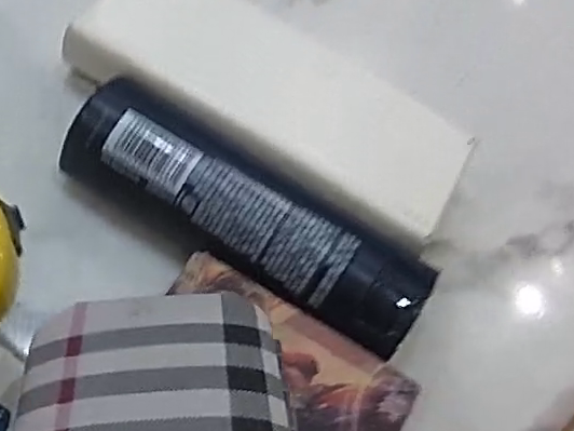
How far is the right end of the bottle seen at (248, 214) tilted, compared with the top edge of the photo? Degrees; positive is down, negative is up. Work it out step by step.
Ends: right (414, 321); left (79, 110)
Result: 32
